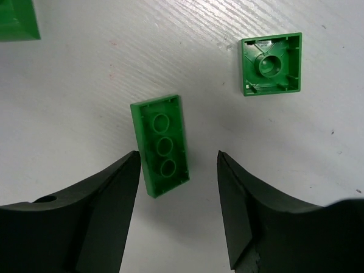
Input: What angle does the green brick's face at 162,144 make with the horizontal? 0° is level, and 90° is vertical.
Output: 37°.
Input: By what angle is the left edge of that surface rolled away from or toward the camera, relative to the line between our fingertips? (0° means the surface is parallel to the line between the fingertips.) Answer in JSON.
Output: {"direction": "toward", "degrees": 30}
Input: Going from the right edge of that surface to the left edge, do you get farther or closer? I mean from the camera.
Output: Closer.
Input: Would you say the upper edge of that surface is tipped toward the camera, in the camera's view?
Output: Yes.
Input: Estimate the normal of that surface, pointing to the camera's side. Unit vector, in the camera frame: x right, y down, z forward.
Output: [0.48, 0.14, -0.87]
